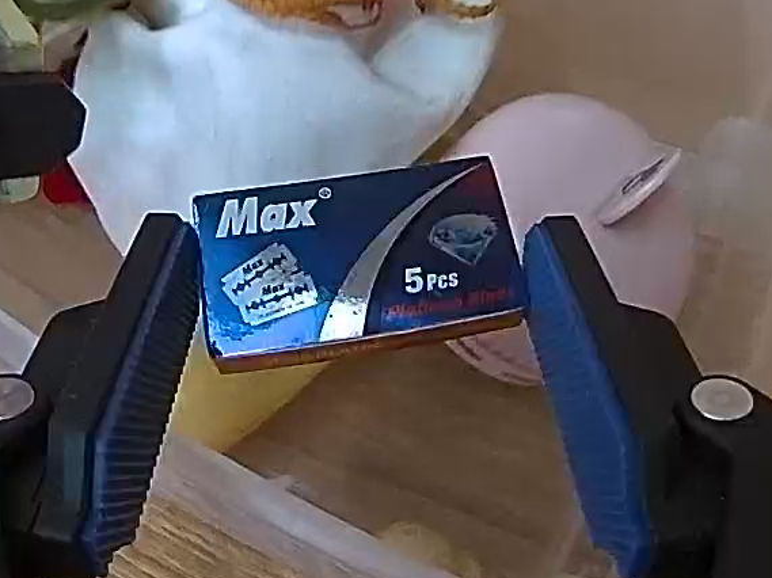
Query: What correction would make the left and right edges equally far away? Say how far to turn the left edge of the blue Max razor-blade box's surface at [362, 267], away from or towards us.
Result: Turn it 1 degree away from us.
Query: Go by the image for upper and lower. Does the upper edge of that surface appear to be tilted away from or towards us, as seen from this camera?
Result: Away.
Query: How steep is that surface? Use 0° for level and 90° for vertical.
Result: 12 degrees.
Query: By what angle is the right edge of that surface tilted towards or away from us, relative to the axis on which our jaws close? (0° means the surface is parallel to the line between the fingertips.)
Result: 1 degree away.
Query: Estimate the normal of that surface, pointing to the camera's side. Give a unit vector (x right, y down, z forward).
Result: [0.05, -0.31, -0.95]
